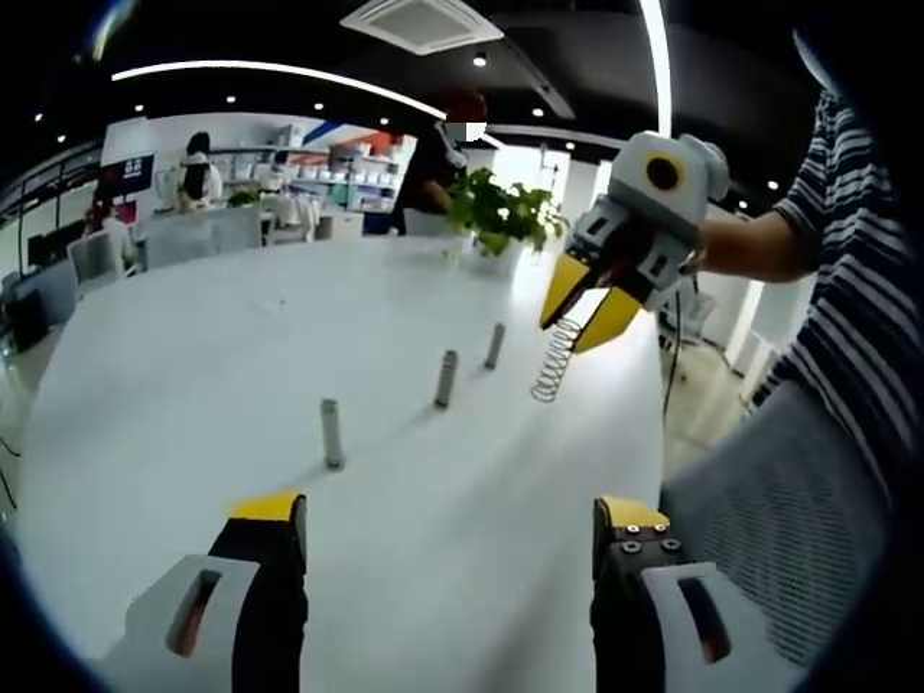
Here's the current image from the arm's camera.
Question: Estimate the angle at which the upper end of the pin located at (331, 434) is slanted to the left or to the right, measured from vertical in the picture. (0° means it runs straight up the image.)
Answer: to the left by 6 degrees

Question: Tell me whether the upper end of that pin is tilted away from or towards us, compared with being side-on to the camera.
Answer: towards us

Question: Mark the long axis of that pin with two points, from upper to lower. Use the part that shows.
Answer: (328, 399) and (335, 468)

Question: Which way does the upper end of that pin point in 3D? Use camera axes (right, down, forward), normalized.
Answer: [0.18, -0.89, -0.43]

